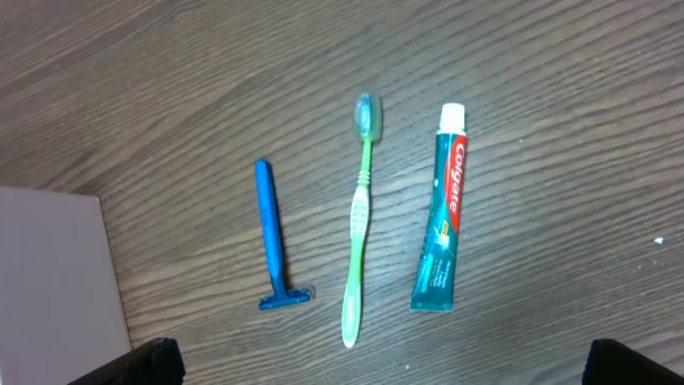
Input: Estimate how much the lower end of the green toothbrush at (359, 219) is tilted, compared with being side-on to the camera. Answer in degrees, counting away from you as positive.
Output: -1
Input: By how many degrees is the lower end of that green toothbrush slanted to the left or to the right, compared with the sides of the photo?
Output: 5 deg to the left
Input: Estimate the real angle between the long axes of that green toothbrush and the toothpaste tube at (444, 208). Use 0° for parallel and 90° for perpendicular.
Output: 2 deg
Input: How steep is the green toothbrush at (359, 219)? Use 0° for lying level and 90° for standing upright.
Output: 1 deg
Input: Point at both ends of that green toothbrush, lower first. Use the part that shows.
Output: (348, 347) and (371, 92)
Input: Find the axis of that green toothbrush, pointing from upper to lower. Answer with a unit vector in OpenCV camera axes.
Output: (-0.10, 0.99, -0.08)
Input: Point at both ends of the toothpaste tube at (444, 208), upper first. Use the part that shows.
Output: (455, 103) and (432, 312)
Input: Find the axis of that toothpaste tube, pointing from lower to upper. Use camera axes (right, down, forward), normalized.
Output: (0.11, -0.99, 0.04)
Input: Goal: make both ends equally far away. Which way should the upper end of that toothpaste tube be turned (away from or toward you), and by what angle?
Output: Turn it 2 deg toward me
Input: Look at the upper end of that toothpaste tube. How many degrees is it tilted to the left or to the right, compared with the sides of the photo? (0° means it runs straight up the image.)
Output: 6 deg to the right
